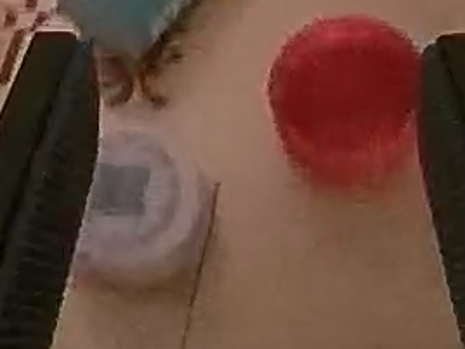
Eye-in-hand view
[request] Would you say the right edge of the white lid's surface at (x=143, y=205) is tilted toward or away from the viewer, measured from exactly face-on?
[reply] toward
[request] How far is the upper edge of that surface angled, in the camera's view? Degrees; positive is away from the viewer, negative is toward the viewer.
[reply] 14
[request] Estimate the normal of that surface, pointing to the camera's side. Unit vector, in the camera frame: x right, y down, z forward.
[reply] (-0.09, -0.27, -0.96)
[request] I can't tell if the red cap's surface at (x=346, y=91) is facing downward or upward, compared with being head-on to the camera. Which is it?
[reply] up
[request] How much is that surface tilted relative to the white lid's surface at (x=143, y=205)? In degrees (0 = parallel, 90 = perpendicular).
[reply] 5°
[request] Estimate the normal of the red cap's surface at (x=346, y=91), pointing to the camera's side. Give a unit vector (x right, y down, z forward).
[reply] (-0.15, -0.22, -0.96)
